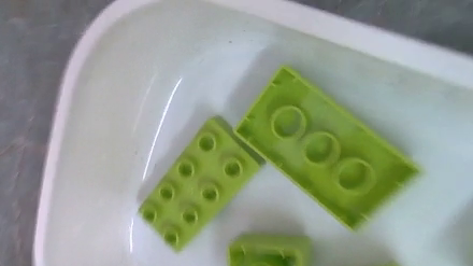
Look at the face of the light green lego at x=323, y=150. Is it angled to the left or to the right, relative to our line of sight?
left
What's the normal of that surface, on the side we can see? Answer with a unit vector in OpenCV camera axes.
x=-0.36, y=0.10, z=-0.93
